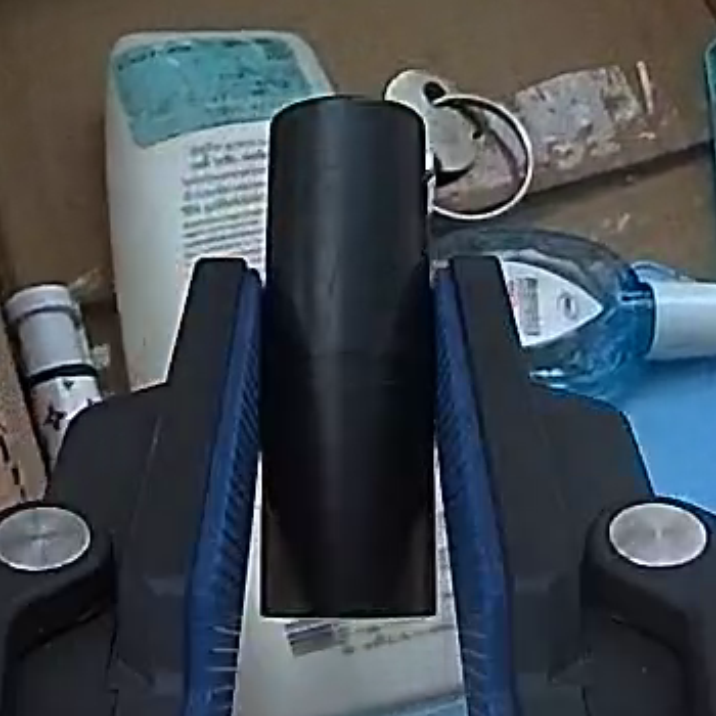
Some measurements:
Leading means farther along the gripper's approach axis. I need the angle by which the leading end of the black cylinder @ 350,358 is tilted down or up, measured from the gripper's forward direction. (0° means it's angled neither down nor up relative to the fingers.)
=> 49 degrees up
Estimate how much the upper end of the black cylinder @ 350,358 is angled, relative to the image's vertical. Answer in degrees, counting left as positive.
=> -2
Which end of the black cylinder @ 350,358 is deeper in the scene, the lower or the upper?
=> the upper end
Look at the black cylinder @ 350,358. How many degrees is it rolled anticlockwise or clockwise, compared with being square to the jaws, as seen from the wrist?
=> 2 degrees clockwise
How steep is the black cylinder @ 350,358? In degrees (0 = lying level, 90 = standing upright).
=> 11 degrees
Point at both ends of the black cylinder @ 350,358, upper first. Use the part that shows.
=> 357,97 and 343,617
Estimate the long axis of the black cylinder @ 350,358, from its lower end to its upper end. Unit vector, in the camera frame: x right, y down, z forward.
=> (0.02, -0.99, 0.13)
